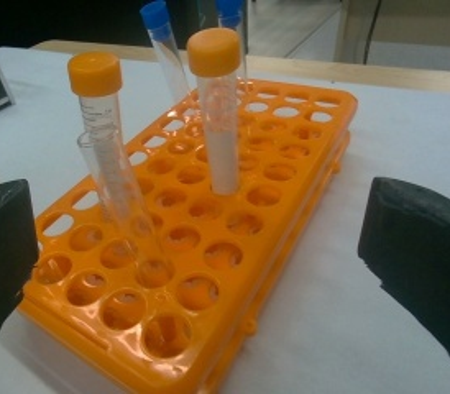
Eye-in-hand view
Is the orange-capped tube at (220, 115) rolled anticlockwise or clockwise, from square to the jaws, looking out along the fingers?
anticlockwise
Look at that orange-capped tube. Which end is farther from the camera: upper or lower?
the lower end
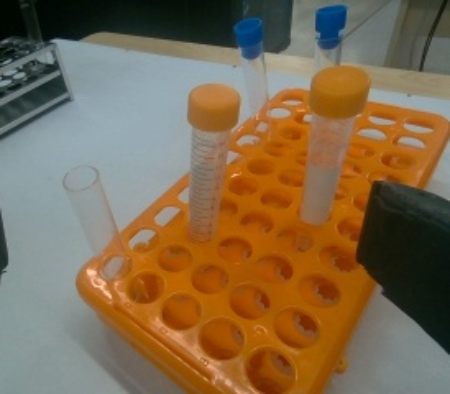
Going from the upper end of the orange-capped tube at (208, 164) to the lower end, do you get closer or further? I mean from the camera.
further
